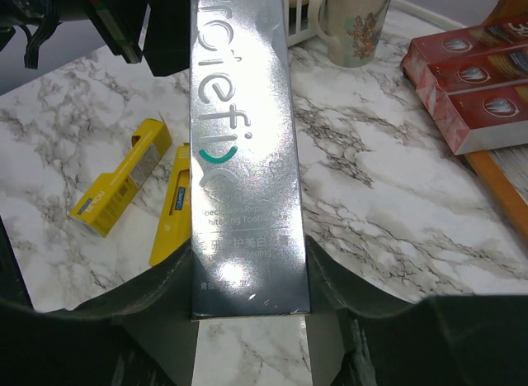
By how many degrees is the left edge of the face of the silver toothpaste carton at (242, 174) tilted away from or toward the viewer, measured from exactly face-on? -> Away by 5°
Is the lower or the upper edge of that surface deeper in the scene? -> Upper
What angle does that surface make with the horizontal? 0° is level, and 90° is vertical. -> 18°
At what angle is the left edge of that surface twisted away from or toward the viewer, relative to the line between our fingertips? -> Away by 1°
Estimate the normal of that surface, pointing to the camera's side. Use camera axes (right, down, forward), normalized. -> (-0.03, -0.29, -0.96)
